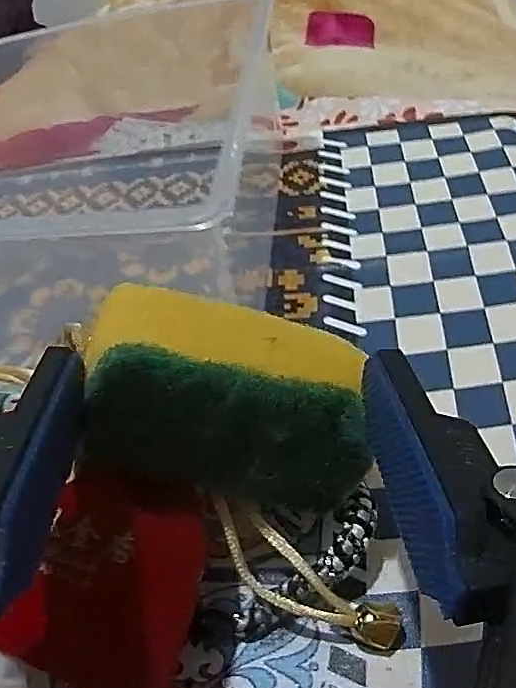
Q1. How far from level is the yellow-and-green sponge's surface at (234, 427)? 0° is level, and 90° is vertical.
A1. 78°

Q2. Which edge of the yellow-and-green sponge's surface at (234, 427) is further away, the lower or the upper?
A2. lower

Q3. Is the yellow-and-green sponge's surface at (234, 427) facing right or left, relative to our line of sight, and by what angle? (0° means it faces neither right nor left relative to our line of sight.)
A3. right by 6°

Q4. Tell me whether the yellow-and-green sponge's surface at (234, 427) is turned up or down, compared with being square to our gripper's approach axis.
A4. down

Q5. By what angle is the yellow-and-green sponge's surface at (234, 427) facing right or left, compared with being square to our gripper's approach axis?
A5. right by 3°

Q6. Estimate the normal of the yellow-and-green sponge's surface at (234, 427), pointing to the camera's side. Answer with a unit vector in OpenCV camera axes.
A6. (0.11, 0.57, -0.81)

